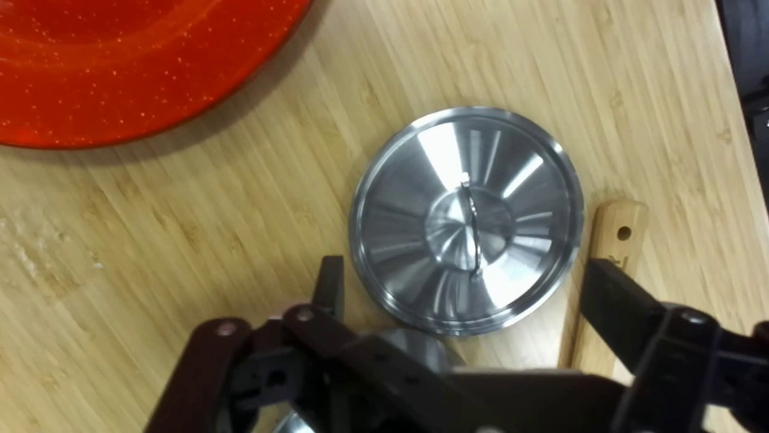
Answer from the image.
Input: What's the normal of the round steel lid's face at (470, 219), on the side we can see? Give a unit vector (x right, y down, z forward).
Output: [0.05, 0.22, -0.97]
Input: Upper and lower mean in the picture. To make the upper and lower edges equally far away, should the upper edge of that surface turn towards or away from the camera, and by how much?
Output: Turn it 14 deg away from the camera
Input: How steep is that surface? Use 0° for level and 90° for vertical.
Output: 1 deg
